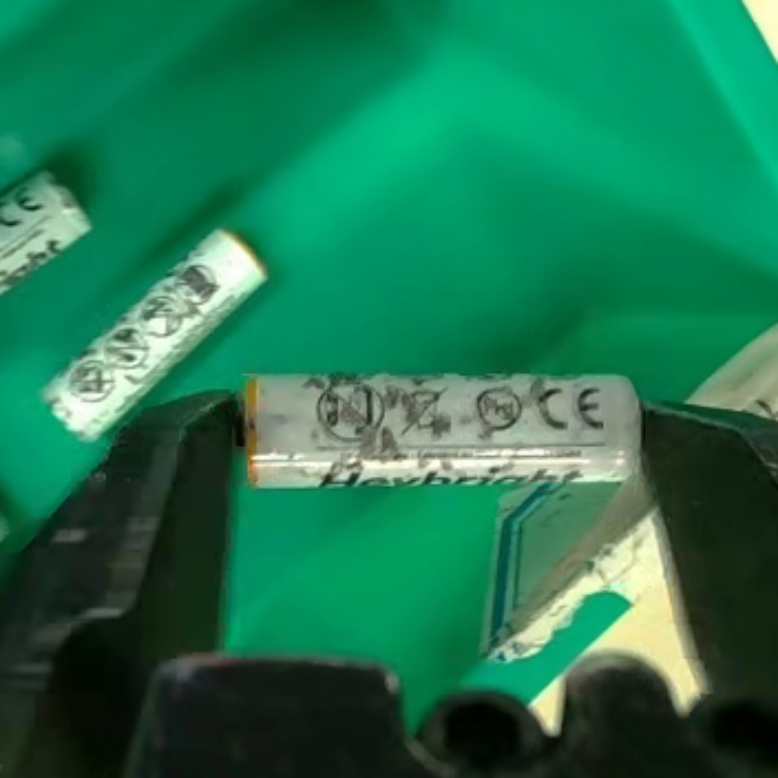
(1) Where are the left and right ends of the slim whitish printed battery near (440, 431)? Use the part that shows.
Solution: (246, 429) and (639, 433)
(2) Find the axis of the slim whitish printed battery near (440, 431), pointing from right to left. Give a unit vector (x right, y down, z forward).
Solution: (-0.99, -0.02, -0.12)
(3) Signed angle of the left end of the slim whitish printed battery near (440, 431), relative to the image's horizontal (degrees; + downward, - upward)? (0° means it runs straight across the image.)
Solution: -1
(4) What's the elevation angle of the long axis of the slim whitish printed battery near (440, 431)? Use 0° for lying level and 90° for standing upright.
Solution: 11°
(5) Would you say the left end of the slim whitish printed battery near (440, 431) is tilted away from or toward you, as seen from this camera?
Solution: Toward
